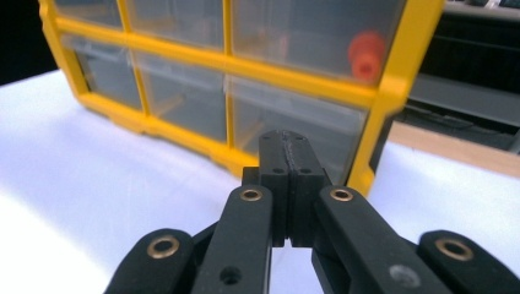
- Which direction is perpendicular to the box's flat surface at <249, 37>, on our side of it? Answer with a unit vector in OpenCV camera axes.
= x=-0.49, y=0.47, z=-0.73
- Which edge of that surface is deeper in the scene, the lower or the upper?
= the lower edge
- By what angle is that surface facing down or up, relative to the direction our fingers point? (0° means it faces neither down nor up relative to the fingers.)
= down by 15°
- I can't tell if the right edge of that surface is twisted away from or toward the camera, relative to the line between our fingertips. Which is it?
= toward the camera
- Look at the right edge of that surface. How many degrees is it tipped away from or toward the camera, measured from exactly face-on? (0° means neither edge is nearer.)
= toward the camera by 32°
